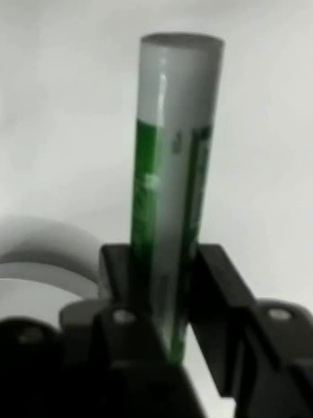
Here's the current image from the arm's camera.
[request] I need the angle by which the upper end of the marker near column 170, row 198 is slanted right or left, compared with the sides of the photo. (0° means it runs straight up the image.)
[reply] 5 degrees right
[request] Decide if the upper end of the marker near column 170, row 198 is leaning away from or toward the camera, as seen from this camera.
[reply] toward
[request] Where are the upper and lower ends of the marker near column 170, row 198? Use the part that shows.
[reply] column 185, row 32 and column 155, row 359
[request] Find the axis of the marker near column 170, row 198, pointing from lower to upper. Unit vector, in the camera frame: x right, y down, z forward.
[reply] (0.07, -0.91, -0.41)
